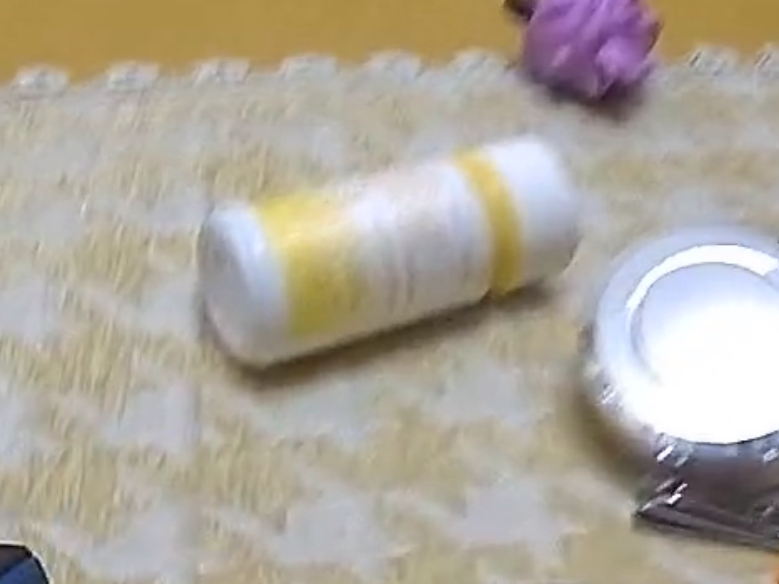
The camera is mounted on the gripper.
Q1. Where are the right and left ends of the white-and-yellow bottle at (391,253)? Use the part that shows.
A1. (580,190) and (202,316)

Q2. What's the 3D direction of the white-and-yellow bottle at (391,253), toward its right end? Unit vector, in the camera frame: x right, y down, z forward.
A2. (0.86, -0.30, 0.42)

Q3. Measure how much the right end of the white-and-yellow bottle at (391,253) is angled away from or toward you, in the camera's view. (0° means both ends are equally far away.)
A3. Away by 26°.

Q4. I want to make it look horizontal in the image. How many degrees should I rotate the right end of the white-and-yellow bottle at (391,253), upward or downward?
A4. Turn it down by 18°.

